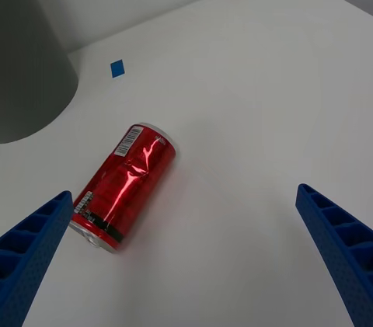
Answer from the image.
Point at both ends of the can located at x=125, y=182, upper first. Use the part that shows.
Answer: x=162, y=131 and x=84, y=239
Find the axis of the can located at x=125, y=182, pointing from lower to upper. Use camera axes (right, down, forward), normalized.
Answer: (0.49, -0.78, 0.39)
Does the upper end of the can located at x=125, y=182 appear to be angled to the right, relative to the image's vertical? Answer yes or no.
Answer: yes
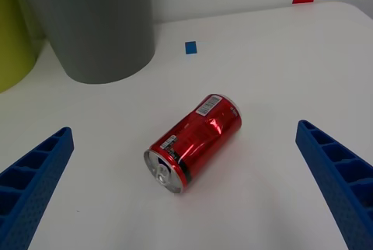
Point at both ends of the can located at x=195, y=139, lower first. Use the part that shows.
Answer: x=157, y=179 and x=231, y=101
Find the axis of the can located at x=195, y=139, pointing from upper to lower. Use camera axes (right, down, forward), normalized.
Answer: (-0.64, 0.62, -0.45)
